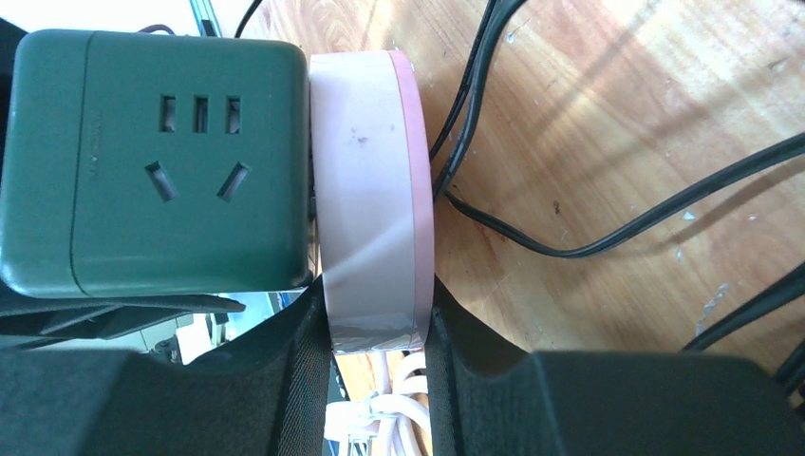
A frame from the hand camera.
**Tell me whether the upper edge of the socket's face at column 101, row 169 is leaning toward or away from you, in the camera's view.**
away

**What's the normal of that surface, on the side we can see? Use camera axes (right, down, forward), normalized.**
[0.17, -0.13, -0.98]

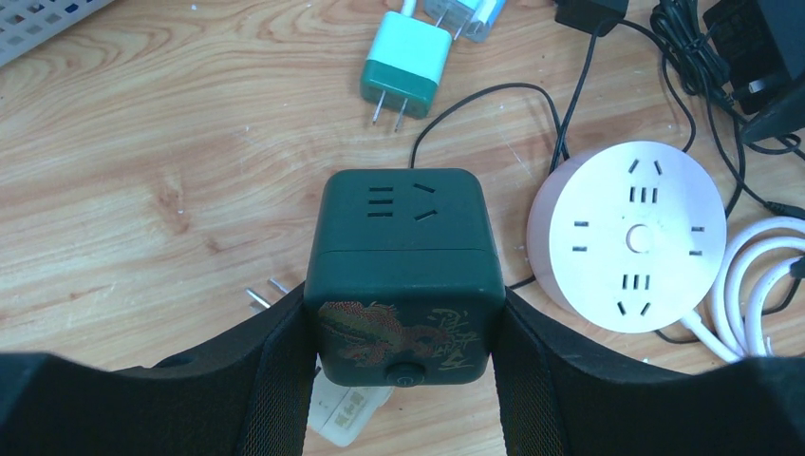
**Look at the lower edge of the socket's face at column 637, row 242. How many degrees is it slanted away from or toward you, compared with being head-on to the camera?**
6 degrees away

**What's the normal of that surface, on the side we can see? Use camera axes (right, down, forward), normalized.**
[0.08, 0.06, -0.99]

